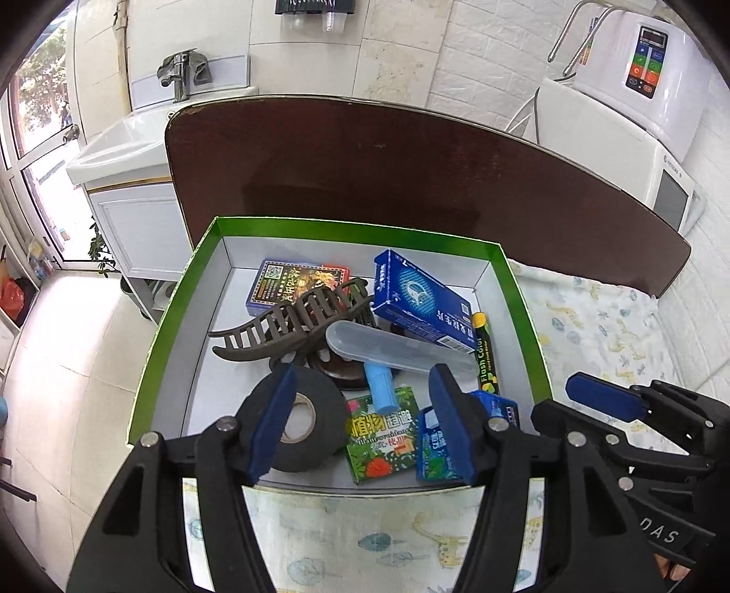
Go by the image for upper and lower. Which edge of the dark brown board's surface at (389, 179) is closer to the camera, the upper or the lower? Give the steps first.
Normal (right, down, forward): x=-0.01, y=0.76, z=-0.65
Result: upper

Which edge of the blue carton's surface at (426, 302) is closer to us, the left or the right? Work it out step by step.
Normal (right, down, forward): x=0.59, y=-0.46, z=-0.66
Result: left

